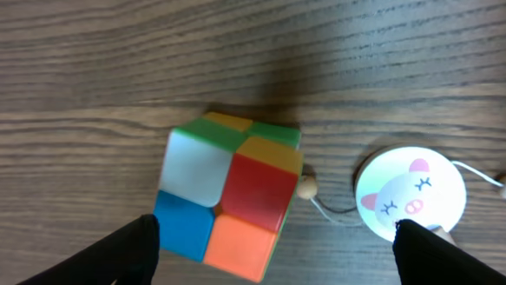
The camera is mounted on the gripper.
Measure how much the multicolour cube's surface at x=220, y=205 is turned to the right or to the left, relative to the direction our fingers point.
7° left

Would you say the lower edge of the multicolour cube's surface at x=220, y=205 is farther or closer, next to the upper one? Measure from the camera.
farther

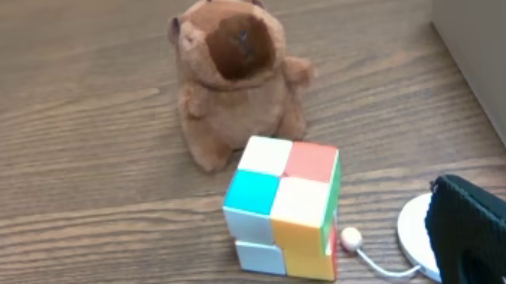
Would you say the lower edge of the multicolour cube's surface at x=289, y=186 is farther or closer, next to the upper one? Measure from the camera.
closer

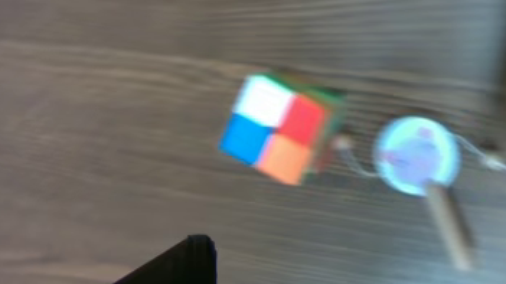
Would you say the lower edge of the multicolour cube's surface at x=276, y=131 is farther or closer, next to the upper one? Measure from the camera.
farther

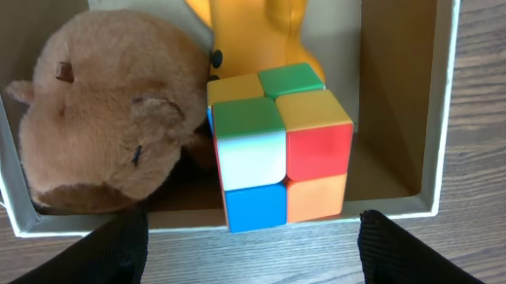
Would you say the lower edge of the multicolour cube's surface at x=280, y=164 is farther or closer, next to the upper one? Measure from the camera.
farther

